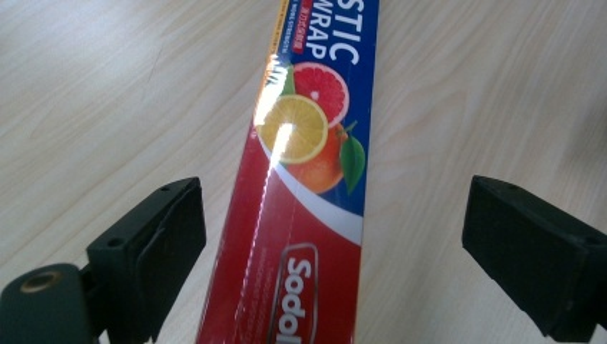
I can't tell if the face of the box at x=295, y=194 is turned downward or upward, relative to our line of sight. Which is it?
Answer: upward
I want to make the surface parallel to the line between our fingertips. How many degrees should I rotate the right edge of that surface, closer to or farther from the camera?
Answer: turn it closer to the camera by 3°
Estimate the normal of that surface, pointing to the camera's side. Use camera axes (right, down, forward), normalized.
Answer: [0.04, -0.34, -0.94]
